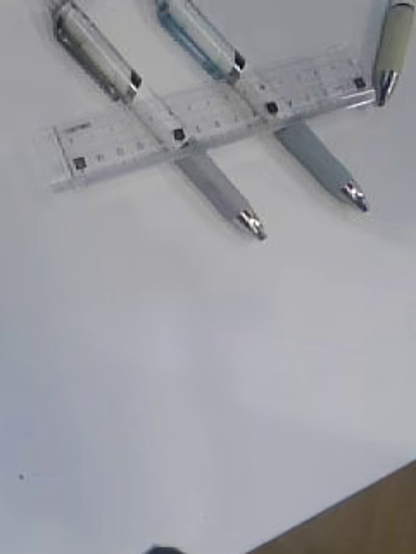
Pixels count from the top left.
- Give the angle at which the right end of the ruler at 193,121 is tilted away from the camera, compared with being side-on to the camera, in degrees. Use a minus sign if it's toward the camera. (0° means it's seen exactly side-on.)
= 36
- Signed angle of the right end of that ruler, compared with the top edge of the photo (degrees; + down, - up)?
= -16
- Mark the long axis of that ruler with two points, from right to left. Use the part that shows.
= 371,72 and 39,165
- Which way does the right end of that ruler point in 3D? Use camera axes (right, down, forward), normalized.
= (0.79, -0.26, 0.55)
